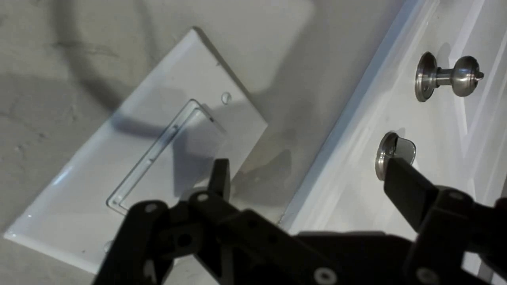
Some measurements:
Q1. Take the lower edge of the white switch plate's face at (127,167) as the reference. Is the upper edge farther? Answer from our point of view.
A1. no

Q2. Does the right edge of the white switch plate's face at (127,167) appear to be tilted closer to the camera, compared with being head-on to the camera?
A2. no

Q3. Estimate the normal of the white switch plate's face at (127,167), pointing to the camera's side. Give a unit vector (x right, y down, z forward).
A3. [0.60, 0.08, -0.79]

